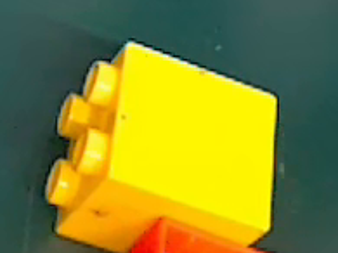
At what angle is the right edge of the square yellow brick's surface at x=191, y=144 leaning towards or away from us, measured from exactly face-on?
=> Away by 29 deg.
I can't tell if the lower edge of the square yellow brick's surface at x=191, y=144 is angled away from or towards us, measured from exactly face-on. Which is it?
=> Towards.
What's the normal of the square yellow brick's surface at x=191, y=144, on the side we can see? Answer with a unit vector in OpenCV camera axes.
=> (0.45, -0.33, -0.83)
